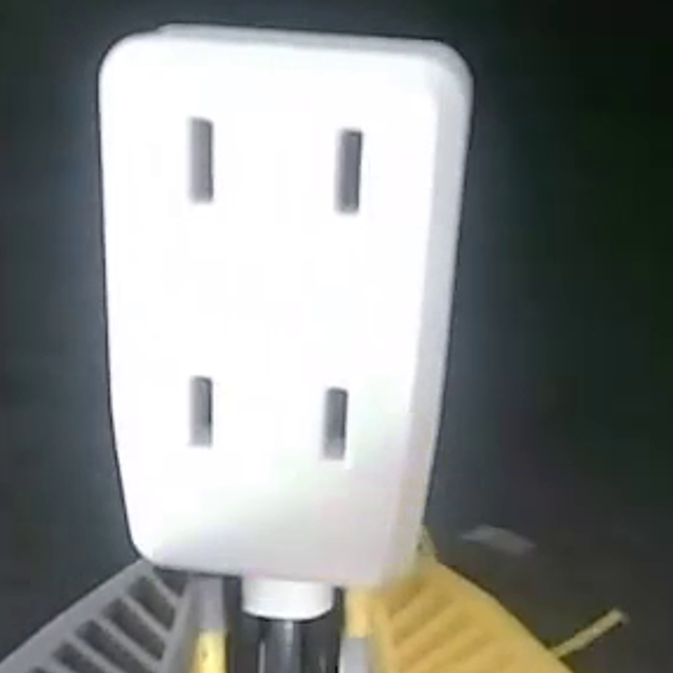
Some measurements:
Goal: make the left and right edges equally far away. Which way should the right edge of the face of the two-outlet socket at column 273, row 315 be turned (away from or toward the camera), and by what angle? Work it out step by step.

Normal (right, down, forward): x=-0.10, y=0.28, z=-0.95
Result: turn it away from the camera by 9°

